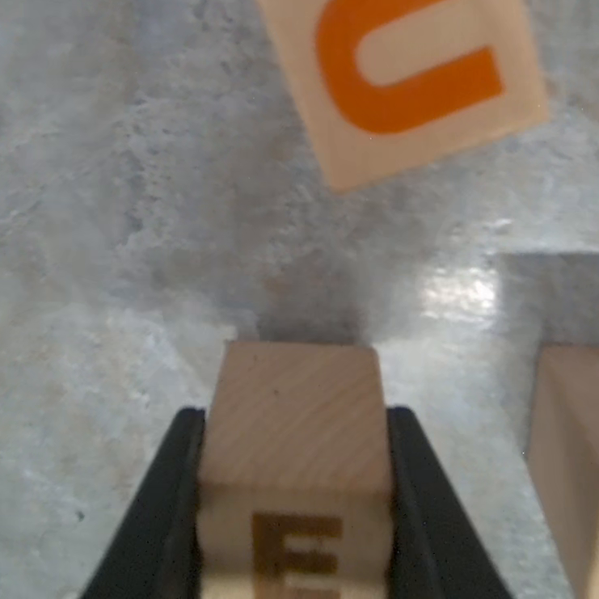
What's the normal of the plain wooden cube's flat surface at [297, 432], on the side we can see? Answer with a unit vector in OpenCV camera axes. (0.00, -0.80, -0.60)
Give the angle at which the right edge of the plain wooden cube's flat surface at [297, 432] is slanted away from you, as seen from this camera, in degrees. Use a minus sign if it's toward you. 0
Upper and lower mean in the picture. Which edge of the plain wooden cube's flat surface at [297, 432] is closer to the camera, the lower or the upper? The lower edge
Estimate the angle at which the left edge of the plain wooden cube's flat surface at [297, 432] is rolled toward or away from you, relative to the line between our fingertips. 0 degrees
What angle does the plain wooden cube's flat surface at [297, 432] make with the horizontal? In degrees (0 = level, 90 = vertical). 87 degrees
